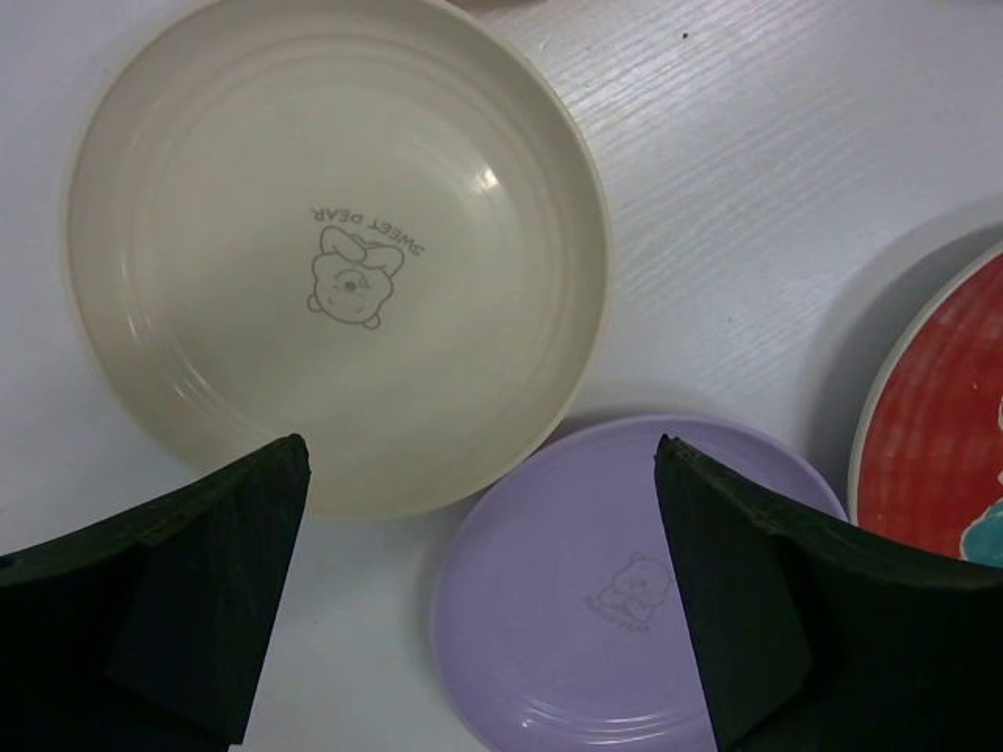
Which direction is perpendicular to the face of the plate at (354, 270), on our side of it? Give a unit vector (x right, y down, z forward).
[0.09, 0.28, -0.96]
